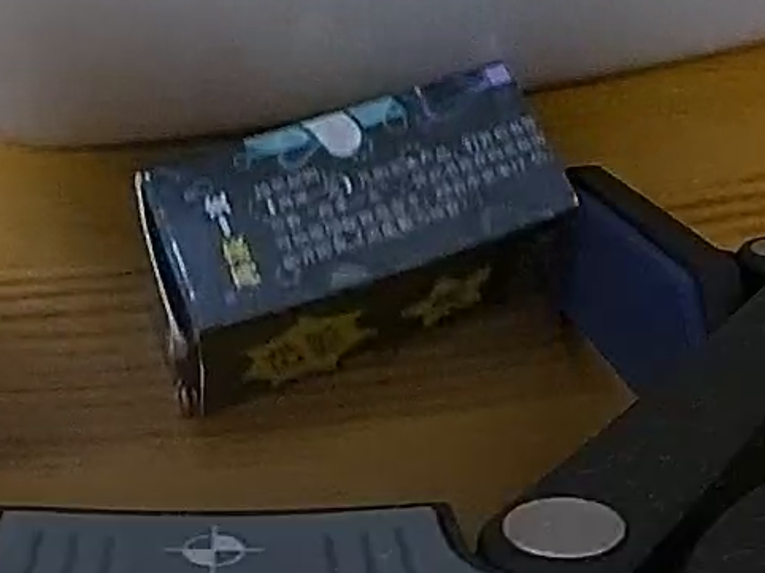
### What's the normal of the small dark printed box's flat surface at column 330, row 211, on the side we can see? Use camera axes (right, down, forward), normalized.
x=0.11, y=-0.45, z=-0.89

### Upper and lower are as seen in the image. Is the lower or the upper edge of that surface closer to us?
lower

